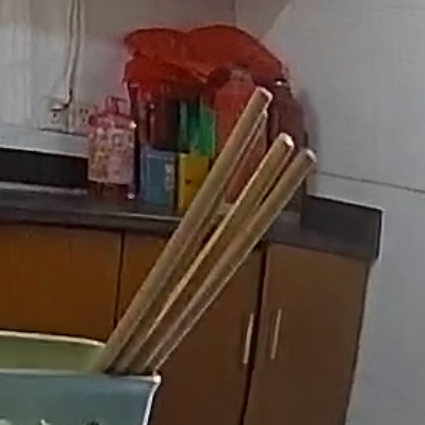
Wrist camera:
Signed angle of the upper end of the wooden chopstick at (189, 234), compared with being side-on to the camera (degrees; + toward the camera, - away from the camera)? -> 4
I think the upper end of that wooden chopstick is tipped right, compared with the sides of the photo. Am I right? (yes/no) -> Yes.
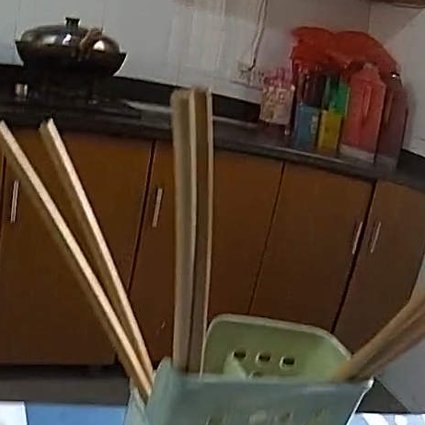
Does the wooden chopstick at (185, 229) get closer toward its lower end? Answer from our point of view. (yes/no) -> No.
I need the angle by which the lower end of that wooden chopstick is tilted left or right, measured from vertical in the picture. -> 0°.
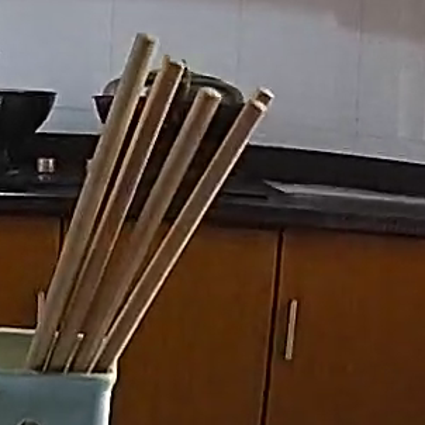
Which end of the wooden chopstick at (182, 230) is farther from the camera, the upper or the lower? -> The lower end.
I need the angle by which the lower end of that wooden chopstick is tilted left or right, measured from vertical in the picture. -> Left by 31°.
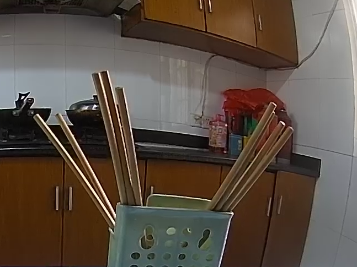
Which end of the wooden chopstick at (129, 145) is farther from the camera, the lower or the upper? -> The lower end.
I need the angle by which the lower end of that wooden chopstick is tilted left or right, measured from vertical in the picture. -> Right by 10°.
